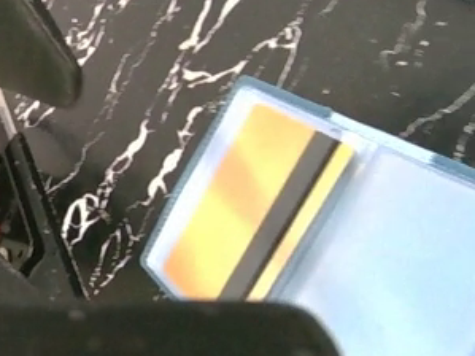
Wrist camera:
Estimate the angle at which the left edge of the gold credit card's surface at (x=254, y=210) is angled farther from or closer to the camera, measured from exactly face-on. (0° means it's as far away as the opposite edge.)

43° farther from the camera

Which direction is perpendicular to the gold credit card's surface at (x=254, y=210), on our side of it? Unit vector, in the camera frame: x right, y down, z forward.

x=-0.68, y=-0.26, z=-0.69

